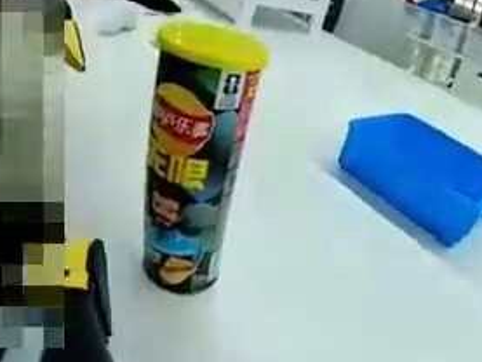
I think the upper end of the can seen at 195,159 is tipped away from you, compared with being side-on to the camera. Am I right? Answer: No.
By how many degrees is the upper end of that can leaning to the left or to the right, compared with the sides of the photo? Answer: 9° right.
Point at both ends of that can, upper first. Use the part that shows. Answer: 221,26 and 179,293
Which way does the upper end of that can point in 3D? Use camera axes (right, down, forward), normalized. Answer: x=0.20, y=-0.79, z=-0.58
